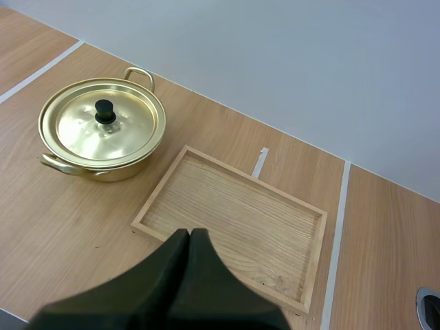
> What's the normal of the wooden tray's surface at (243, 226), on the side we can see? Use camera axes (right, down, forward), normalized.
[0.19, -0.53, -0.83]
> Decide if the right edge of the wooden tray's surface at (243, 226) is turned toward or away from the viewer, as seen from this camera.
Away from the viewer.
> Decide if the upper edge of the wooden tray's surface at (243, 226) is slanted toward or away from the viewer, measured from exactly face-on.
Away from the viewer.
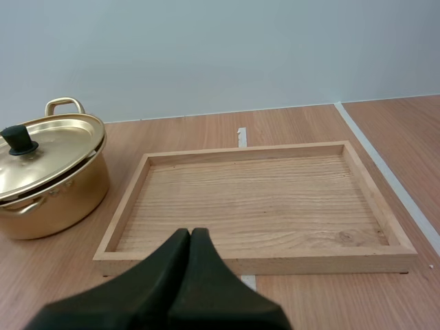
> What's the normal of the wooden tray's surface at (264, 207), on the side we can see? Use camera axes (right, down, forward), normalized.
[-0.12, -0.79, -0.61]
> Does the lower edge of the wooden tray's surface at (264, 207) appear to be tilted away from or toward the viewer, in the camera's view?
Toward the viewer.
